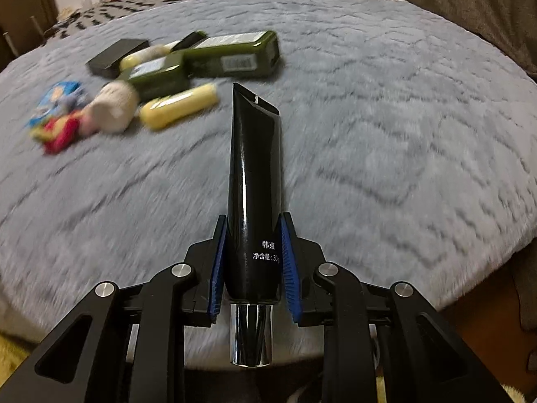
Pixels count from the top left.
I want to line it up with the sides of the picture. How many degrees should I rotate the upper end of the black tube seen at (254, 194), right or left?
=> turn it 3° left
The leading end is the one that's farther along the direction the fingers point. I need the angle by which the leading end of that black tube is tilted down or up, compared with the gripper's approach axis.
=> 39° up
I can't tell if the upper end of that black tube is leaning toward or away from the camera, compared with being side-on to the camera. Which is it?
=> away from the camera
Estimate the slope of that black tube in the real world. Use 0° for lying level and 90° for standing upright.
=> 7°
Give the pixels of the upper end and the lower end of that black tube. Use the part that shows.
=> (259, 83) and (249, 303)
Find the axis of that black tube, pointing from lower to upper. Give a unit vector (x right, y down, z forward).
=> [0.01, -0.89, 0.46]
